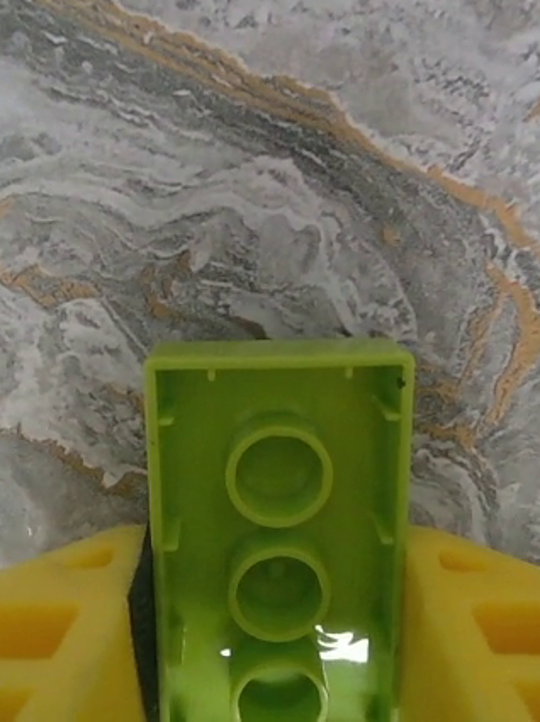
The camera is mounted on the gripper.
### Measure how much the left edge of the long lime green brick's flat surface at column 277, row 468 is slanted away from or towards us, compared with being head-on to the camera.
6° towards us

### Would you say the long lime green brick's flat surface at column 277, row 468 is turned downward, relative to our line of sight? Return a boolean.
true

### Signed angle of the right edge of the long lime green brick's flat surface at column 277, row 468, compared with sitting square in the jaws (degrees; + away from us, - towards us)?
5

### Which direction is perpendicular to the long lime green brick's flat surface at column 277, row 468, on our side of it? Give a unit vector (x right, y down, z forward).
(0.08, 0.23, -0.97)

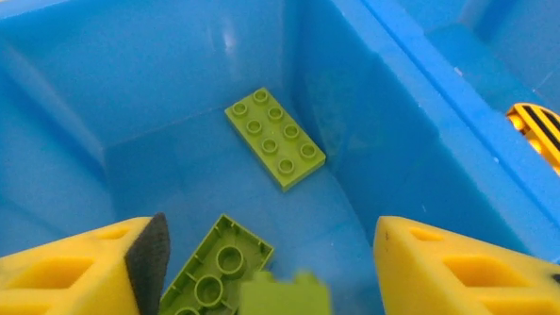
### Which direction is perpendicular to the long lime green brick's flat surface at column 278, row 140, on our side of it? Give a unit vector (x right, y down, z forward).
(-0.04, -0.42, -0.91)

